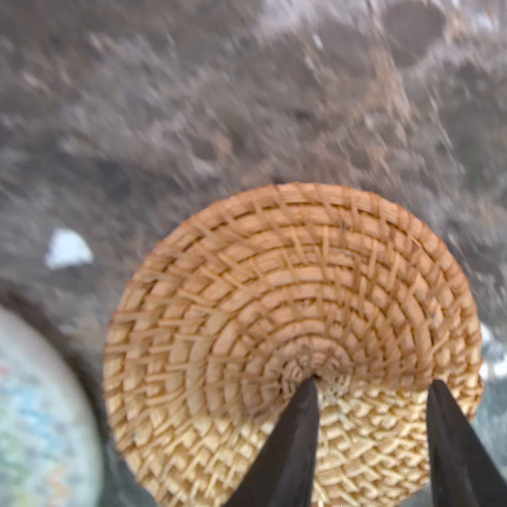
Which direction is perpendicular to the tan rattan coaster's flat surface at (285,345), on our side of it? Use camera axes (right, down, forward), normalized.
[-0.17, 0.30, -0.94]
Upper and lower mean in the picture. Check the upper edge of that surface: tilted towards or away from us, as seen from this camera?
Towards us.
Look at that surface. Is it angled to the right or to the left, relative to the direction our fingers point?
To the right.
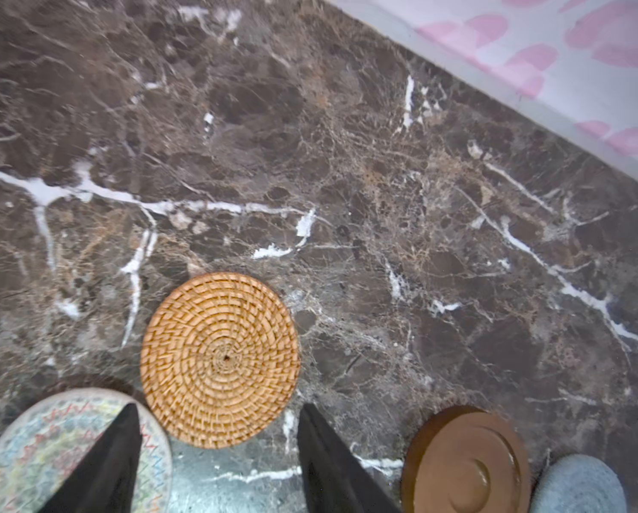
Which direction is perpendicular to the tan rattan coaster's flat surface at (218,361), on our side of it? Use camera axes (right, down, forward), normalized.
[0.50, -0.05, -0.86]
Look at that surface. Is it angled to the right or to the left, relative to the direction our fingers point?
To the right.
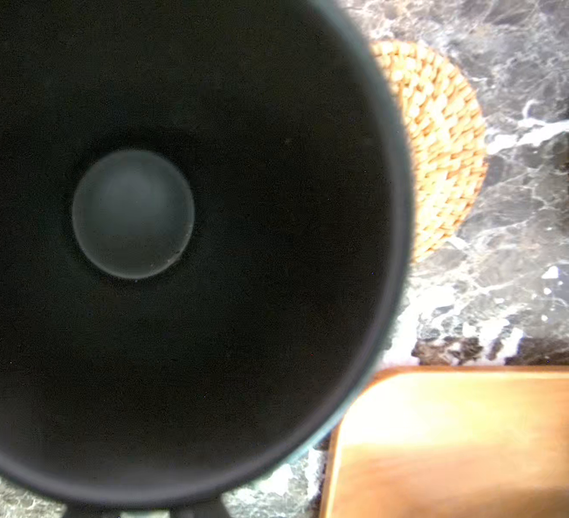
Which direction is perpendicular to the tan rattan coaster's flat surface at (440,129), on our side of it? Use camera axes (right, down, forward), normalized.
[0.38, 0.22, -0.90]
